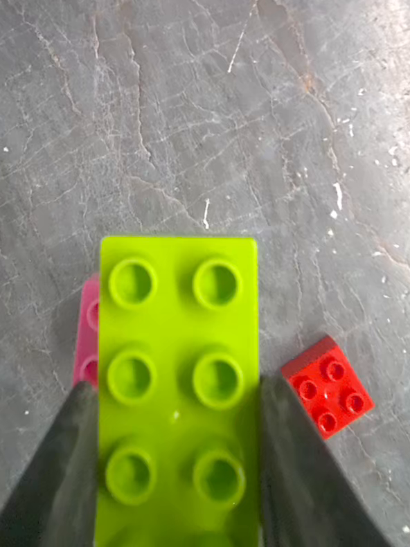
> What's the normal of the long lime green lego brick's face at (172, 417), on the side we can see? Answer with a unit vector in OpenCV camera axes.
x=0.00, y=0.09, z=-1.00
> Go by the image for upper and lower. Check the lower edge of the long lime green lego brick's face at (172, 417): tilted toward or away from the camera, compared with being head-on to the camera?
away
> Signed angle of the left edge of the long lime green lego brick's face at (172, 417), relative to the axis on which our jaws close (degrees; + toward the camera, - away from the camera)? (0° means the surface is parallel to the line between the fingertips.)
-3
